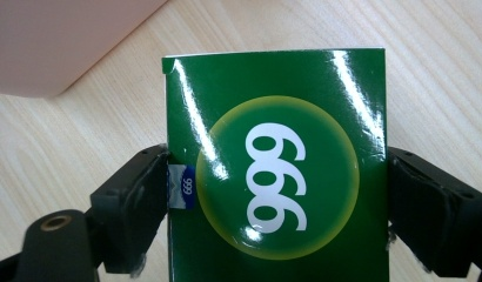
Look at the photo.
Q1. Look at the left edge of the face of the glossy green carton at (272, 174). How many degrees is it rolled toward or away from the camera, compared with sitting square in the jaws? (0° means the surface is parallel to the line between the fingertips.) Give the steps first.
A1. Normal (right, down, forward): x=-0.06, y=0.05, z=-1.00
Line between the fingertips: x=1.00, y=0.01, z=-0.02
Result: Away by 2 degrees

